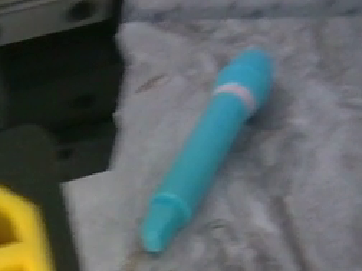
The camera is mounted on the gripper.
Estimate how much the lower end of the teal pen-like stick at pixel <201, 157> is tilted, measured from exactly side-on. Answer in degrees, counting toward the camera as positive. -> 49
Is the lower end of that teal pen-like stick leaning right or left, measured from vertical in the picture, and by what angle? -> Left by 29 deg.
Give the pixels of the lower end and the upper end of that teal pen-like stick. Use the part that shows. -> <148, 251> and <261, 50>
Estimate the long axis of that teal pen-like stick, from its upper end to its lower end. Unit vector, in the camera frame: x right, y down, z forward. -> (-0.35, 0.57, -0.74)
